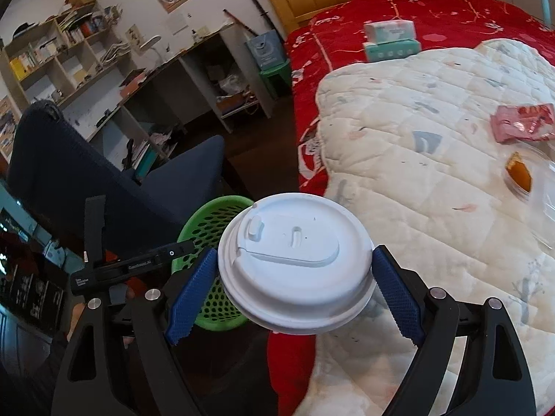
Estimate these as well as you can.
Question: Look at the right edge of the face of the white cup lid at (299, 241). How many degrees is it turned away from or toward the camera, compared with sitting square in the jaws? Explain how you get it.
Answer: Normal (right, down, forward): [0.08, -0.67, -0.74]
Line between the fingertips: [1.00, 0.01, -0.07]
Result: Away by 7°.

